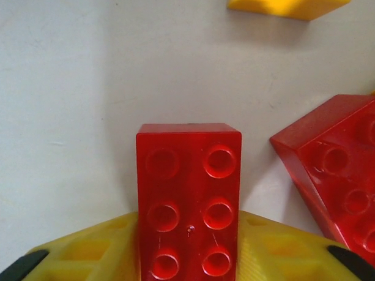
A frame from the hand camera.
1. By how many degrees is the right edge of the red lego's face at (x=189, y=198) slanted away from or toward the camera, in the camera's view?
away by 2 degrees
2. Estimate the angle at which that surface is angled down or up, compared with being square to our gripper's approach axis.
up by 15 degrees
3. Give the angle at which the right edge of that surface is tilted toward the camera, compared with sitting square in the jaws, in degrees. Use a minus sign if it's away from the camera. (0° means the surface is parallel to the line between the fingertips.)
-1
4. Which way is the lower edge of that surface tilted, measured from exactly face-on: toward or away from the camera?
away
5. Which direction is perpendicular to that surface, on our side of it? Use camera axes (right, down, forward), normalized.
[0.02, 0.20, -0.98]
